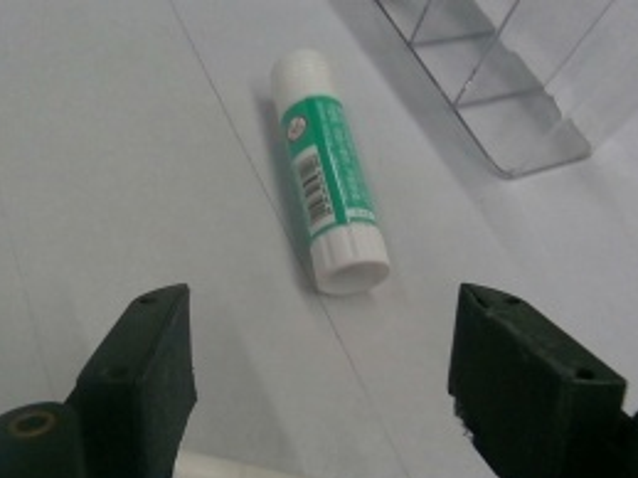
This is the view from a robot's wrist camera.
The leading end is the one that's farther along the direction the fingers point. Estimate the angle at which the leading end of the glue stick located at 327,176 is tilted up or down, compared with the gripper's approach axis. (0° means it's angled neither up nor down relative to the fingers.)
47° up
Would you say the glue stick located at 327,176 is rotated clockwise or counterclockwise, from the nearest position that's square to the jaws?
Counterclockwise
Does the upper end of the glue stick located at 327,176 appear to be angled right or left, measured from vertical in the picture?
Left
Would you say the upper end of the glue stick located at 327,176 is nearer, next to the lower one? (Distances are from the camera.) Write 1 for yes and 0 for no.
0
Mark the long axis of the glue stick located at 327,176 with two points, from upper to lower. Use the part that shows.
292,52 and 360,291
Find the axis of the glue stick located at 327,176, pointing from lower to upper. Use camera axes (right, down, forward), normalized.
(-0.22, -0.85, 0.48)
